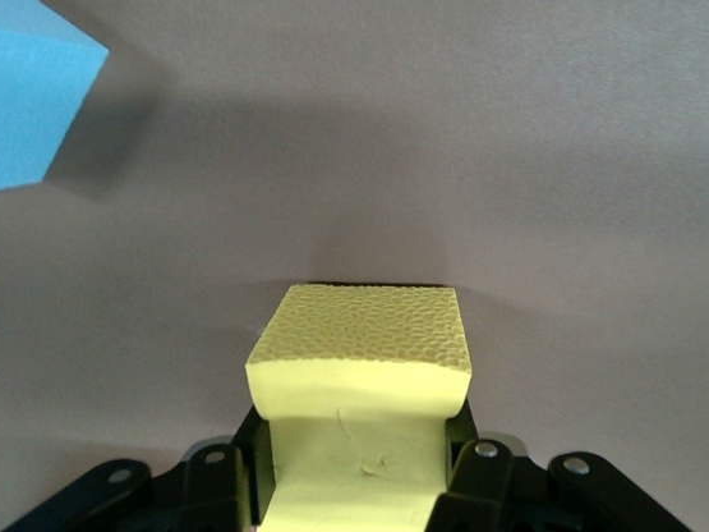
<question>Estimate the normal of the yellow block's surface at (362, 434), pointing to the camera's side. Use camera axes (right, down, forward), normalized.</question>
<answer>[-0.10, 0.23, -0.97]</answer>
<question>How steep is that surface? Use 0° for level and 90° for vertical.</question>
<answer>5 degrees</answer>
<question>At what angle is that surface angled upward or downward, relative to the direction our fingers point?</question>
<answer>2 degrees down</answer>
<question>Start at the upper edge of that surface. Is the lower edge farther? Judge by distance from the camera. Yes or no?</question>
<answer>yes</answer>
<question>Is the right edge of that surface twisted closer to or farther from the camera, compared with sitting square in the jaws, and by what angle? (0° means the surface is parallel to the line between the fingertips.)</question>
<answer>2 degrees closer</answer>
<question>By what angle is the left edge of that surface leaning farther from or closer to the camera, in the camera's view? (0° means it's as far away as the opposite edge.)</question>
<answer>5 degrees farther</answer>
